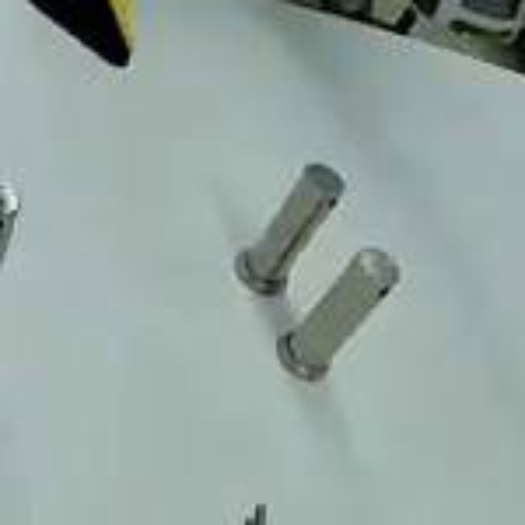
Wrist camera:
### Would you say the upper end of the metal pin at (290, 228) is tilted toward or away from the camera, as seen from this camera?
toward the camera

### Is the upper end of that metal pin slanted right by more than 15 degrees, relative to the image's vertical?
yes

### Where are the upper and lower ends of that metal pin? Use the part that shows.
(331, 169) and (249, 287)

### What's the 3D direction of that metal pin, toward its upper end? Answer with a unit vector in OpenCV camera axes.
[0.45, -0.65, -0.61]

